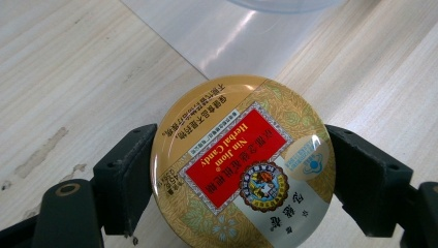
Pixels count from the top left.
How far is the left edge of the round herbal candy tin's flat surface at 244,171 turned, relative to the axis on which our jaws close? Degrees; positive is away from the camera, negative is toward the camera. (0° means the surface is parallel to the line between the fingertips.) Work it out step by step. Normal (right, down, forward): x=0.03, y=-0.16, z=-0.99
Line between the fingertips: x=1.00, y=0.00, z=0.00
Result: -2
